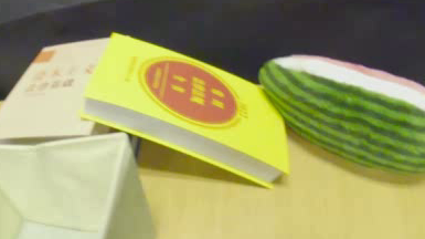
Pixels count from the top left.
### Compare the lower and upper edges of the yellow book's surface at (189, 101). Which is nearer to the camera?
lower

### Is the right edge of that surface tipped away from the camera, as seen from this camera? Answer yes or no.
yes

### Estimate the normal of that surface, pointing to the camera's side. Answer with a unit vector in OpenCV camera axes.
(0.46, -0.67, -0.59)

